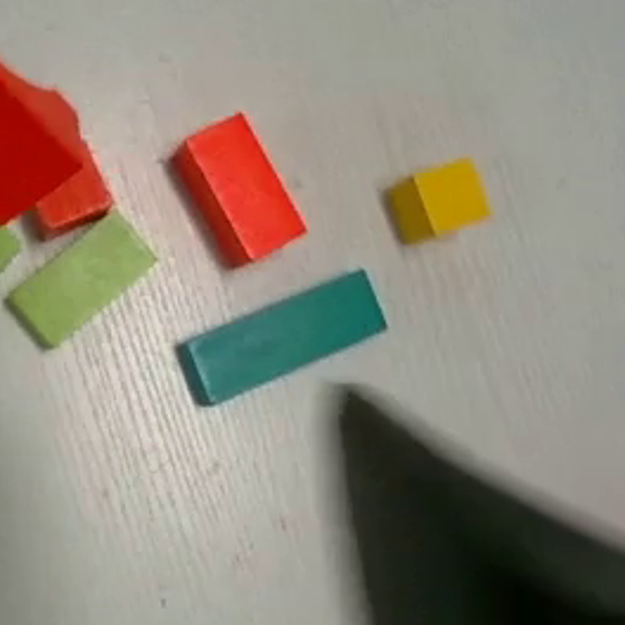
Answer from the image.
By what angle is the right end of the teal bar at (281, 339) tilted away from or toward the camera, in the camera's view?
18 degrees away from the camera

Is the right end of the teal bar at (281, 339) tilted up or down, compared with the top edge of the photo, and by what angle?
25 degrees up

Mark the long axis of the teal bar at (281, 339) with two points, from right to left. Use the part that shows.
(376, 295) and (187, 382)

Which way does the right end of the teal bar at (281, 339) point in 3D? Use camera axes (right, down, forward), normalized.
(0.85, -0.40, 0.34)

